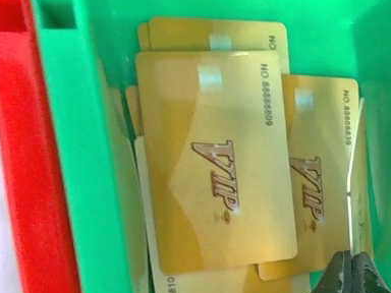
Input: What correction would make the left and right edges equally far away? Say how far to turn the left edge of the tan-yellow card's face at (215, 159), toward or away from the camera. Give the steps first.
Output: Normal (right, down, forward): [0.02, -0.08, -1.00]
Result: turn it away from the camera by 3 degrees
